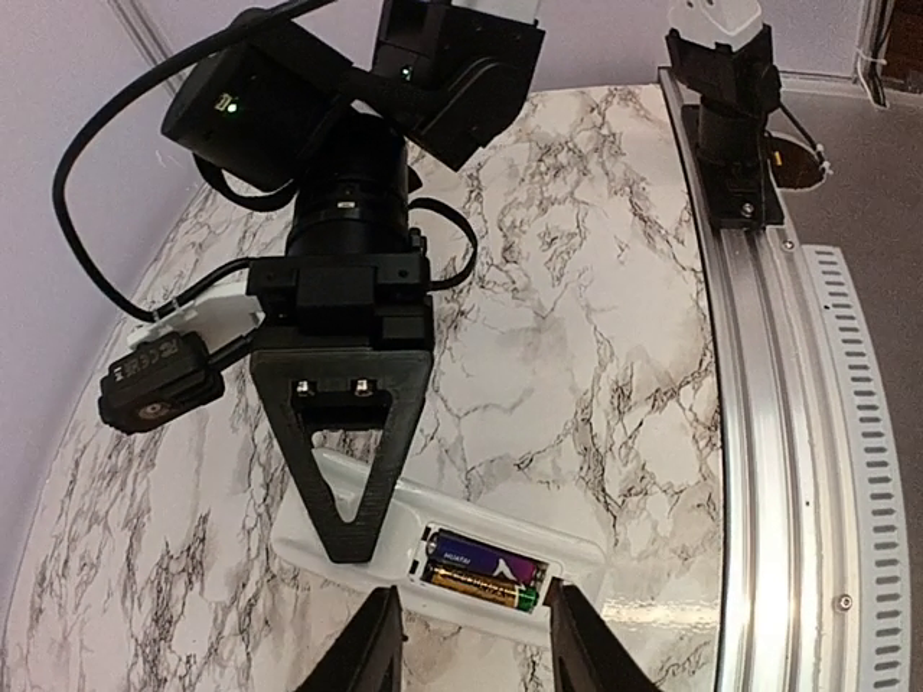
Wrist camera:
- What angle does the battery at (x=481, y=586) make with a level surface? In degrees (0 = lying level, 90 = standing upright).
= 28 degrees
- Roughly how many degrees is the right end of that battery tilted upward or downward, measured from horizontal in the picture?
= down by 15 degrees
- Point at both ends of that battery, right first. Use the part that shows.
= (x=537, y=600) and (x=425, y=570)
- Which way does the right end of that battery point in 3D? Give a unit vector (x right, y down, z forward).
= [0.94, 0.33, 0.03]
